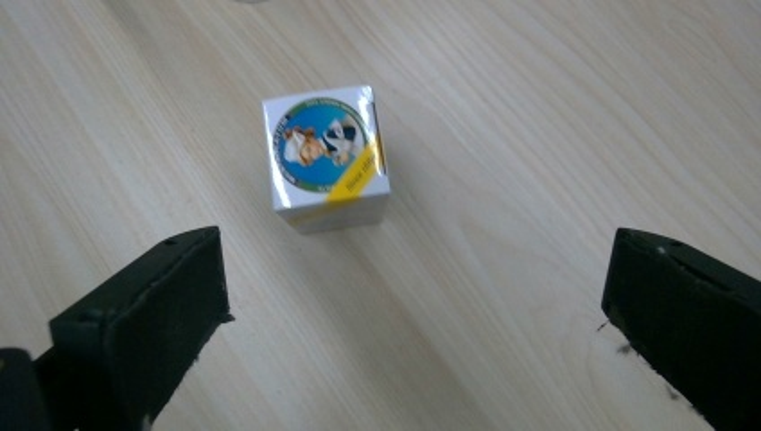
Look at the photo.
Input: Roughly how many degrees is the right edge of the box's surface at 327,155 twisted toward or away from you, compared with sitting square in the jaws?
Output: 0 degrees
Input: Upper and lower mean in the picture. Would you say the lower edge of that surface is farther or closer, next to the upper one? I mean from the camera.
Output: closer
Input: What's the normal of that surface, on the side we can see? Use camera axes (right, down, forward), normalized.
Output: x=0.00, y=-0.17, z=-0.99
